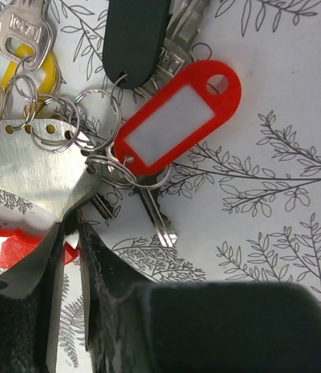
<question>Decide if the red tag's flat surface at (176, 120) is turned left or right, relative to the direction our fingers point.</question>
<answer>Left.</answer>
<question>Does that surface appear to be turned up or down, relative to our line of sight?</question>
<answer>Down.</answer>
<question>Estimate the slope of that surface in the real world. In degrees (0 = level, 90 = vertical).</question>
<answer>1 deg.</answer>
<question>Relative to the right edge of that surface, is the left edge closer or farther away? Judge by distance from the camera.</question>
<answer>Farther away.</answer>
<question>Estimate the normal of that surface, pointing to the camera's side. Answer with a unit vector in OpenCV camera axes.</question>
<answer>[-0.20, 0.42, -0.89]</answer>
